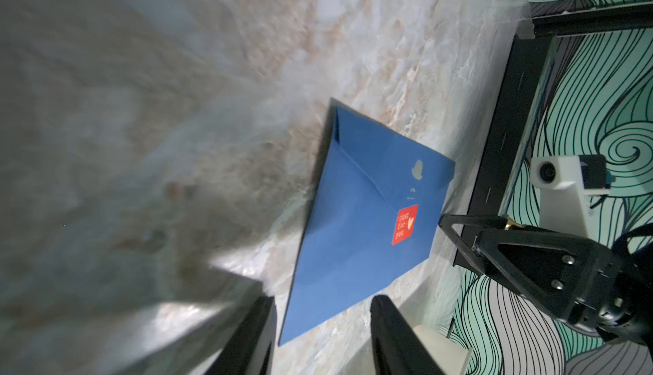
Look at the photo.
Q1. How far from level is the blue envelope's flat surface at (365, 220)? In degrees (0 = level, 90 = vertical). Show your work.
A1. Normal (right, down, forward): [0.72, 0.29, -0.63]
Up: [0.72, 0.29, -0.63]
Result: 0 degrees

